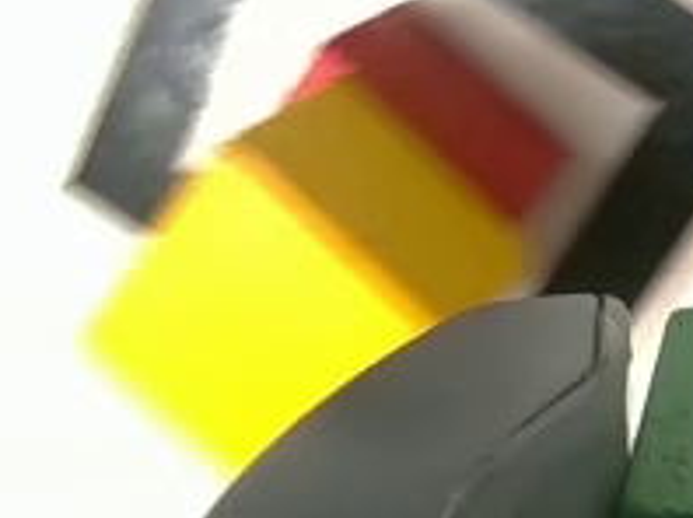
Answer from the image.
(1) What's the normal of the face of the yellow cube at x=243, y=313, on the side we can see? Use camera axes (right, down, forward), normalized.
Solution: [-0.33, 0.31, -0.89]
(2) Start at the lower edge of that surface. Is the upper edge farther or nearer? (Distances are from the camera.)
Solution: nearer
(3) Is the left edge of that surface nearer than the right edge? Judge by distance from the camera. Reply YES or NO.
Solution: NO
